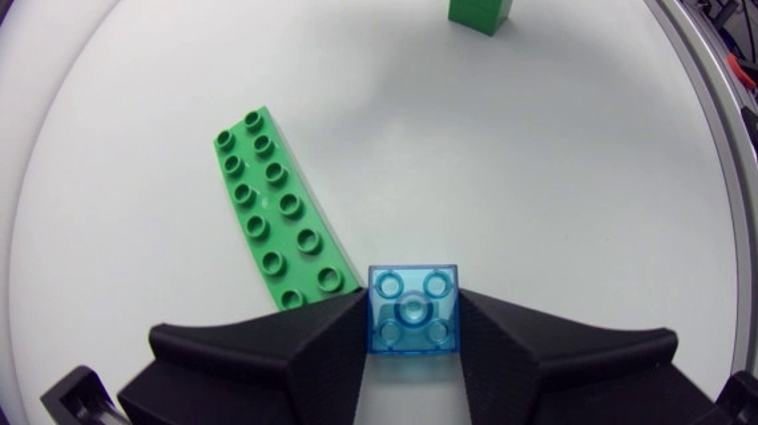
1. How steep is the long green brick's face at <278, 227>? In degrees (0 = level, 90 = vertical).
3 degrees
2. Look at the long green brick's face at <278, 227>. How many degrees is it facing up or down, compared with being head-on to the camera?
Up by 16 degrees
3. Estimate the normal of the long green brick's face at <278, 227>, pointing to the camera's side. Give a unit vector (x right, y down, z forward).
[-0.06, -0.30, -0.95]
